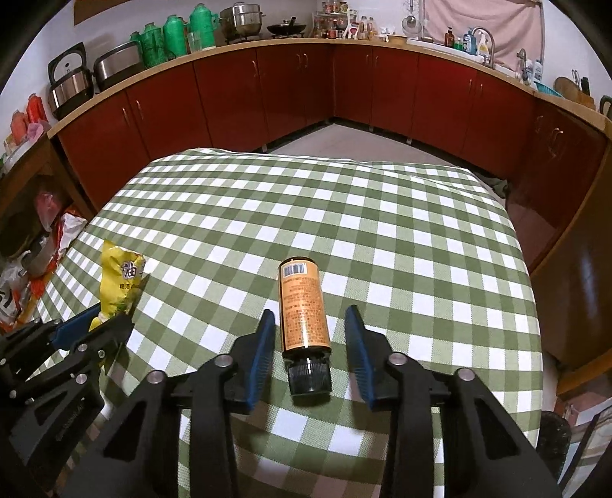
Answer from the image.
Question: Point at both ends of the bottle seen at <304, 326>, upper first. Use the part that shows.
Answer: <299, 256> and <310, 394>

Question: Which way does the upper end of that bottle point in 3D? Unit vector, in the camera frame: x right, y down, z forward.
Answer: x=-0.08, y=-0.78, z=0.63

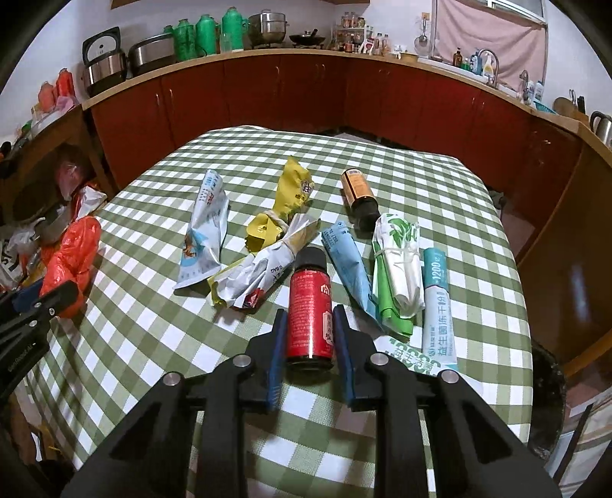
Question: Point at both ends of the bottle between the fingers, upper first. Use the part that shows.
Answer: <310, 246> and <310, 369>

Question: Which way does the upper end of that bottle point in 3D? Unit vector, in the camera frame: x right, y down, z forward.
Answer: x=0.02, y=-0.71, z=0.70

